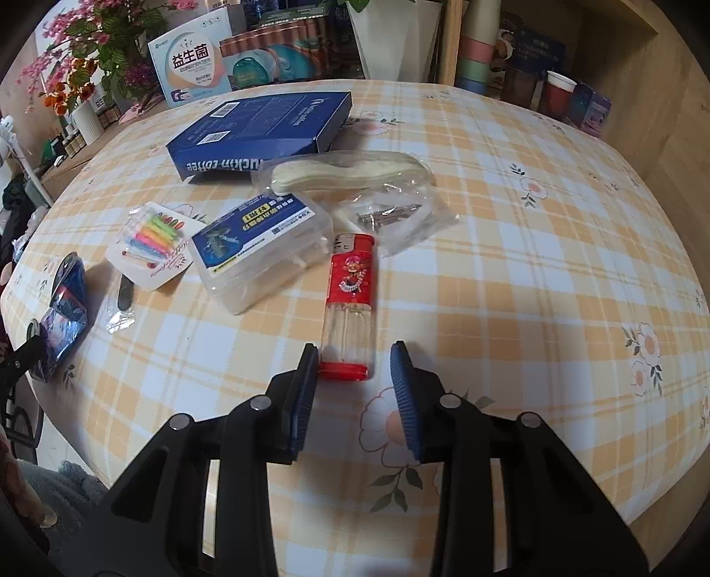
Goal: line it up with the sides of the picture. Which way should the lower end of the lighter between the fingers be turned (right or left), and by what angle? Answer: turn it 4° right
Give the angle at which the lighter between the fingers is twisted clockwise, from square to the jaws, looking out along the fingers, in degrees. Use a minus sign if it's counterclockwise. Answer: 4
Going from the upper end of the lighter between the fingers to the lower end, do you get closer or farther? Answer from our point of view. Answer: closer
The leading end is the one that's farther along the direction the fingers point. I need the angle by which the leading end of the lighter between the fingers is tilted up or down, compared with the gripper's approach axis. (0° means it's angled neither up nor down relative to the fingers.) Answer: 51° up
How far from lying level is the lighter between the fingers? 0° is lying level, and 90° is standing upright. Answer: 8°
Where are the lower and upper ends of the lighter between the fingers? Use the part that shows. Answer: (345, 380) and (356, 233)
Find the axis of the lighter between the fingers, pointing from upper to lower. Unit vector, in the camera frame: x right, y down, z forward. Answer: x=-0.06, y=0.92, z=-0.40
